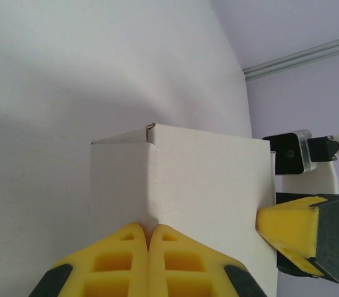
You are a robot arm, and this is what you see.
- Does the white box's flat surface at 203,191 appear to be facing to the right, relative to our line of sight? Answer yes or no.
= yes
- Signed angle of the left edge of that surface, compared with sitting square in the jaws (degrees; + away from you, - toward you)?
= -47
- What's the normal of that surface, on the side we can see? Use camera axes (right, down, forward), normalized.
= [0.77, -0.04, -0.63]
